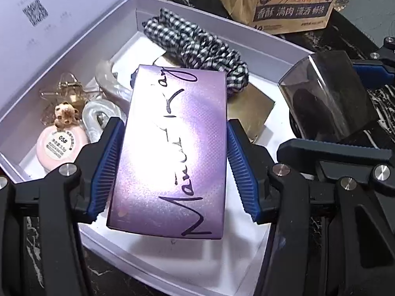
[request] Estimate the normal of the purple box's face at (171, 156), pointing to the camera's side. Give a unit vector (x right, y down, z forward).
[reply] [0.13, -0.30, -0.94]
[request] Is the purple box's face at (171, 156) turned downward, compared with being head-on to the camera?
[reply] No
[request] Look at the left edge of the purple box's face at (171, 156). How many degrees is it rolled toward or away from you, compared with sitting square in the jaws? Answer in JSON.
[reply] {"direction": "toward", "degrees": 1}
